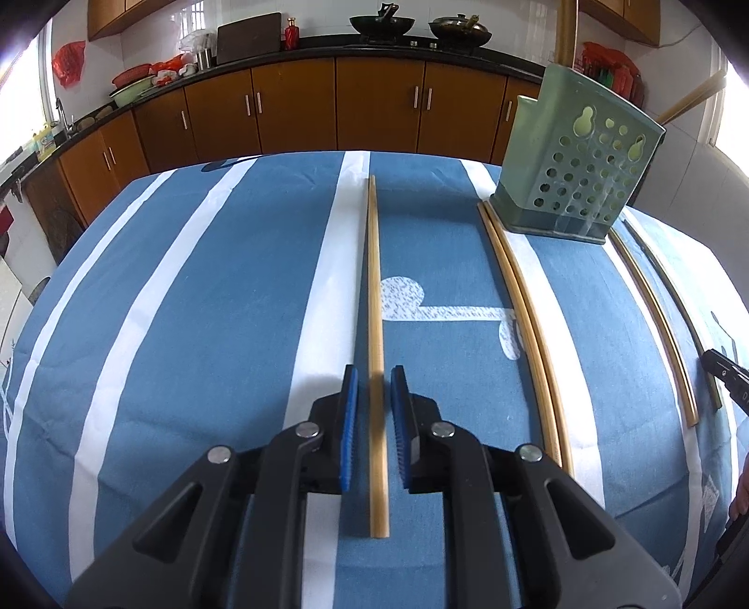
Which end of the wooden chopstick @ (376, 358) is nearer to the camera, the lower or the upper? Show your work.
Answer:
Ends: lower (379, 538); upper (371, 175)
Axis, upper to lower (right, down, forward): (0.02, 0.79, -0.62)
Result: Lower.
